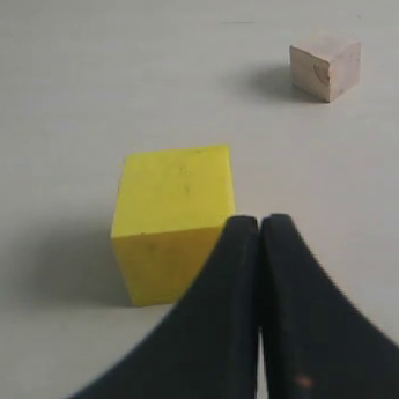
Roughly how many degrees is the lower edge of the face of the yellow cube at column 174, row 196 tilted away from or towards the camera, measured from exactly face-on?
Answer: Towards by 44°.
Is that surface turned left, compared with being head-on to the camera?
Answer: Yes.
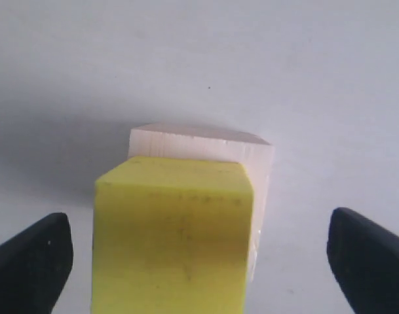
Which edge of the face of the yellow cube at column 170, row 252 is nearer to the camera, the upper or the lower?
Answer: Upper.
